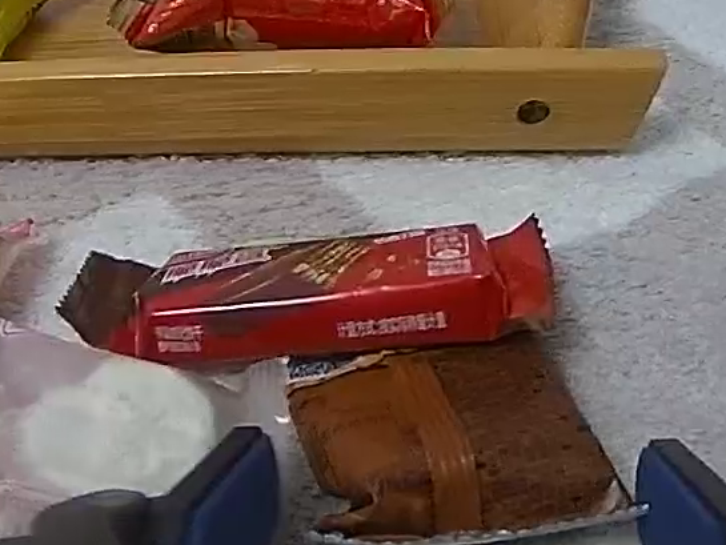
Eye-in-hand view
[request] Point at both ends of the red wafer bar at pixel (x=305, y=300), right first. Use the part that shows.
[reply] (x=552, y=274) and (x=60, y=322)
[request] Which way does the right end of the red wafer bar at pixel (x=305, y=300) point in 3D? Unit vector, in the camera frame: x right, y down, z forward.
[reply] (0.99, -0.10, -0.09)
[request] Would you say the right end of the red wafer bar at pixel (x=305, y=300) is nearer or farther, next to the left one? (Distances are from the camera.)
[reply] Nearer.
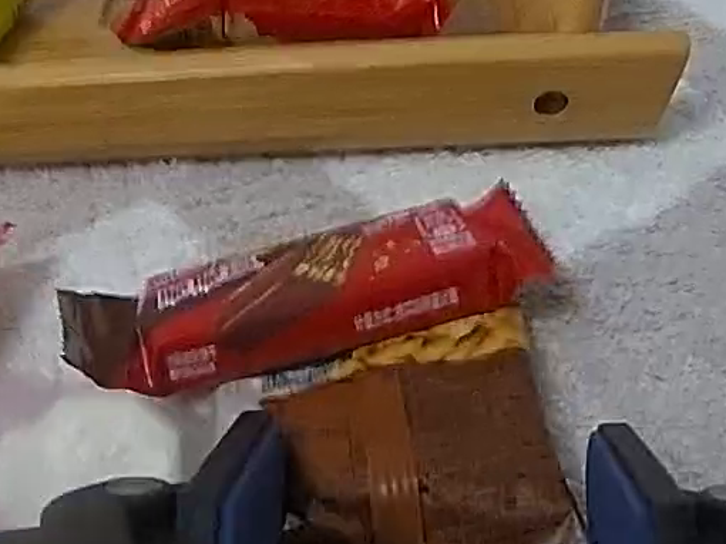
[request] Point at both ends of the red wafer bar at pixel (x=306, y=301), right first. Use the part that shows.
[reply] (x=544, y=232) and (x=68, y=367)
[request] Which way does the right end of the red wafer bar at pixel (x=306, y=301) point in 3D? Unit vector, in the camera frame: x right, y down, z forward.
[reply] (0.96, -0.28, 0.03)
